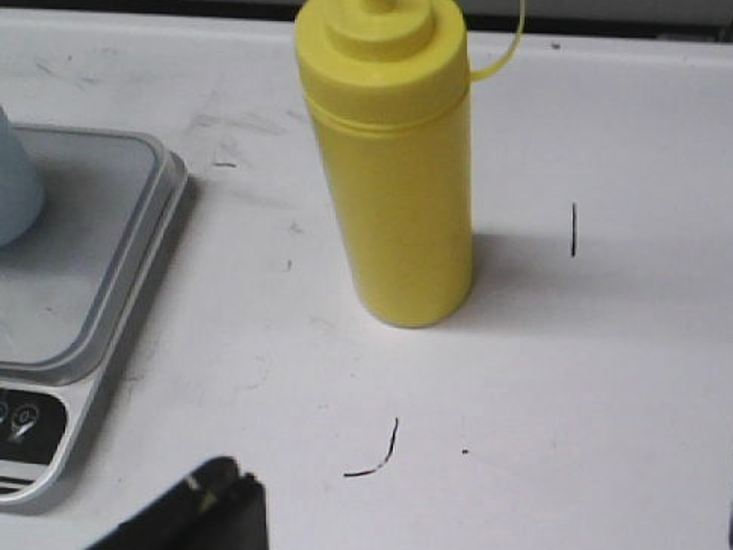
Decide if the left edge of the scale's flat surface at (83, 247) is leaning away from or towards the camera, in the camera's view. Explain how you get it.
Normal (right, down, forward): (-0.10, -0.55, -0.83)
Result: away from the camera
